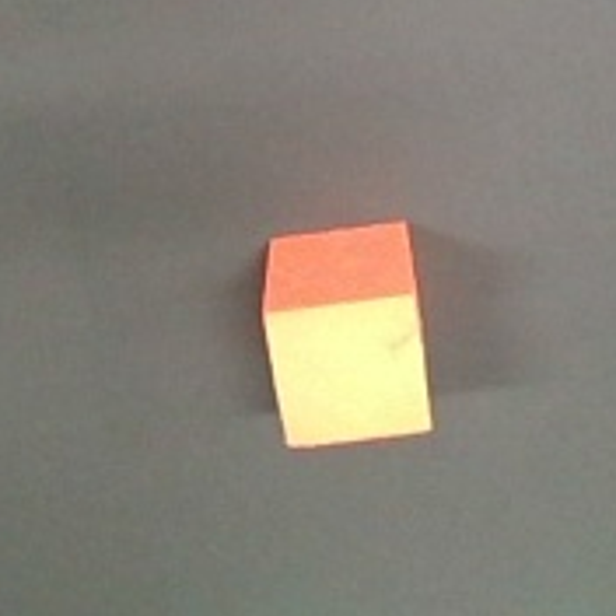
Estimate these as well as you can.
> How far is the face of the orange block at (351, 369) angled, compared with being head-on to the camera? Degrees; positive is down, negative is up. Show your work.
Normal (right, down, forward): x=-0.01, y=0.50, z=-0.86
Result: 33
